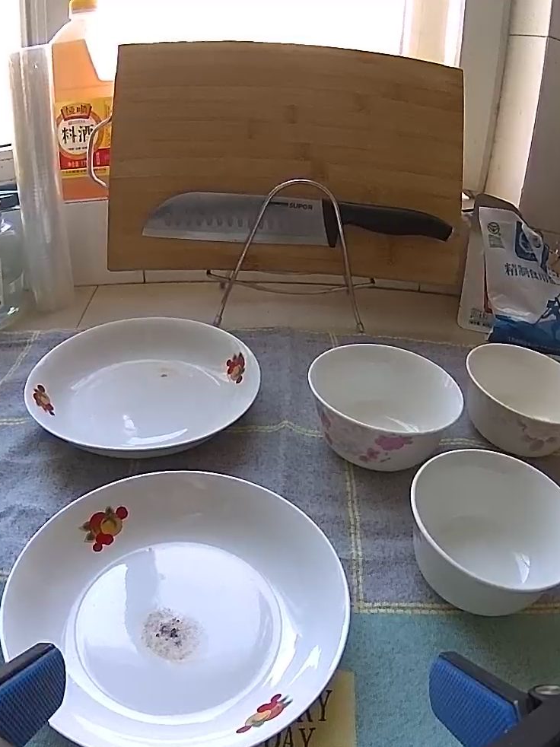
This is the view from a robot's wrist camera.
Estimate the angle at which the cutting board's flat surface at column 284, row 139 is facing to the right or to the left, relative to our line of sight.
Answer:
right by 5°
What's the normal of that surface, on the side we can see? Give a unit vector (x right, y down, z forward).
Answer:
[0.07, 0.17, -0.98]
